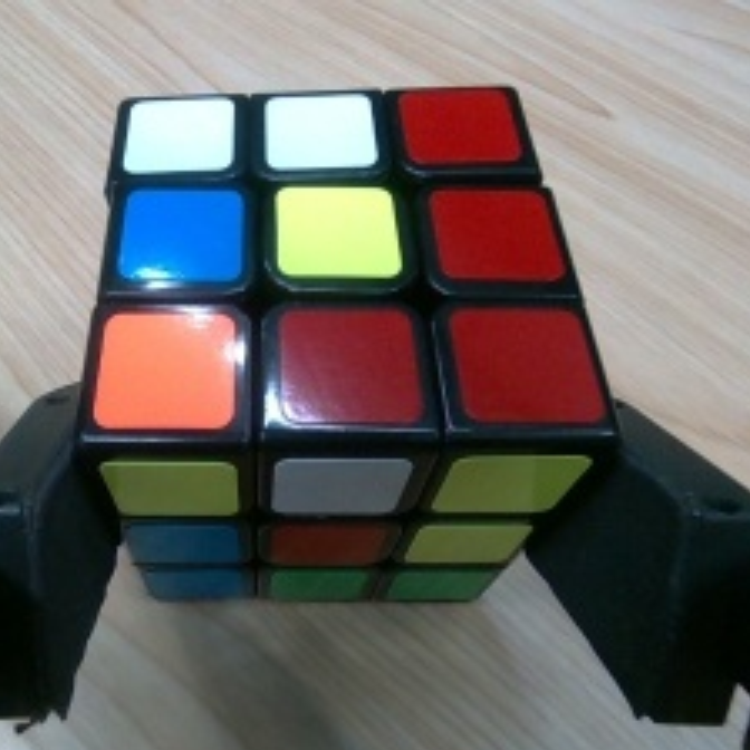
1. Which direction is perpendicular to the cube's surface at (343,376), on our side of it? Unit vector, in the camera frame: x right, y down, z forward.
x=0.16, y=-0.51, z=-0.85
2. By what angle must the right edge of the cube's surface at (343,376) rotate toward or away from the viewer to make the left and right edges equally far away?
Turn it 8 degrees toward the viewer
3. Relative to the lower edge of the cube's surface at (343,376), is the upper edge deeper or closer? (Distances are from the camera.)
Deeper
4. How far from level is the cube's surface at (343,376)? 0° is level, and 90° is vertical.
3 degrees
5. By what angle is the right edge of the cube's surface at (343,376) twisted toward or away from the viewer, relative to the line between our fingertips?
0 degrees
